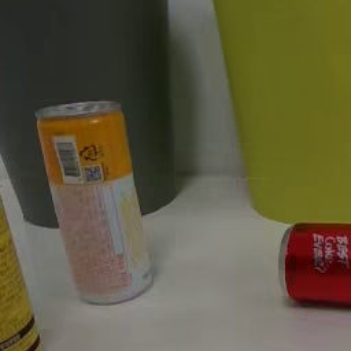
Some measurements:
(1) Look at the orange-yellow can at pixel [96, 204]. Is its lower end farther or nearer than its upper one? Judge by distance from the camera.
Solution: Farther.
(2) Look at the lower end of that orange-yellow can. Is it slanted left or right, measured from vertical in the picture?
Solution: Right.
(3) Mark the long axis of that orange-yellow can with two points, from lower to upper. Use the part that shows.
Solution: [118, 301] and [72, 103]
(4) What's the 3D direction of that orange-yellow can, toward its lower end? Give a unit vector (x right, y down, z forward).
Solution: (0.14, 0.95, 0.28)
